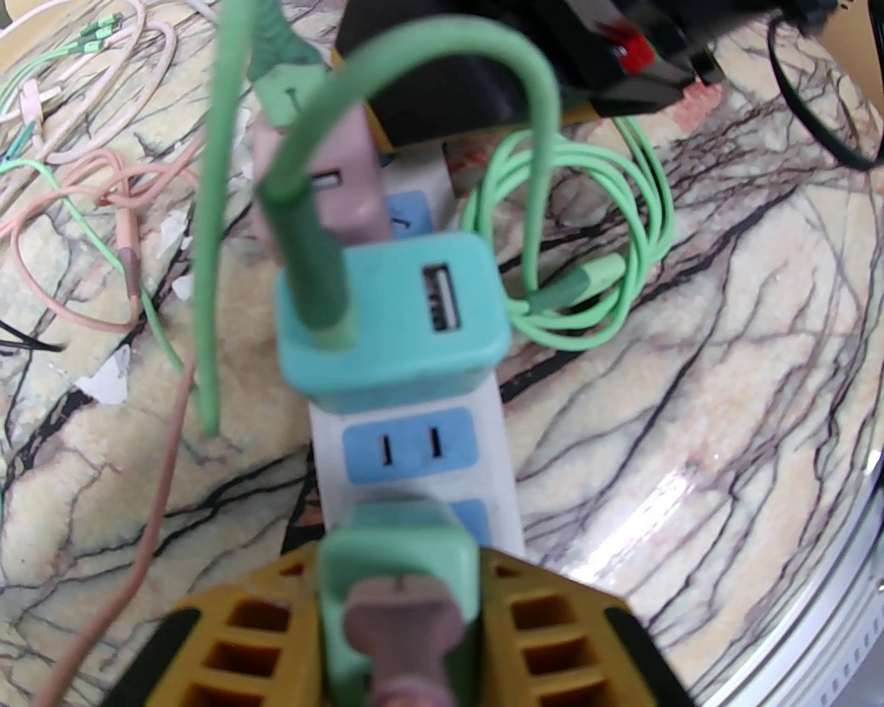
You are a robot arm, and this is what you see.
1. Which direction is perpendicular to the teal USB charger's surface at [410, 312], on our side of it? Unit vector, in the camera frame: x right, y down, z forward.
[0.05, -0.19, -0.98]
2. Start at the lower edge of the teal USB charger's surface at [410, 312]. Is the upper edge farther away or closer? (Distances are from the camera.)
Farther away.
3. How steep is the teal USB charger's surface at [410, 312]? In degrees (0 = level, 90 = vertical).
3°.
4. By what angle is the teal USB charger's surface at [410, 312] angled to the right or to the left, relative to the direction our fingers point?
6° left.
